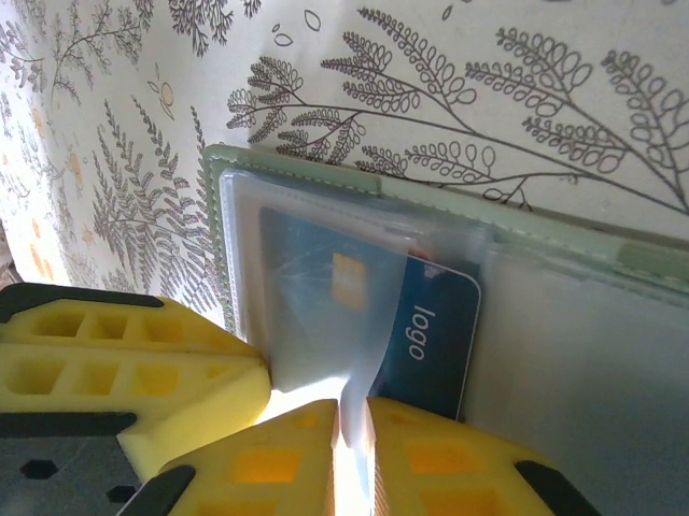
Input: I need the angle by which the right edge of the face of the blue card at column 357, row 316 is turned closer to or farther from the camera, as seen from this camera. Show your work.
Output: Normal (right, down, forward): (-0.70, 0.22, -0.68)
Result: Closer to the camera by 46 degrees.
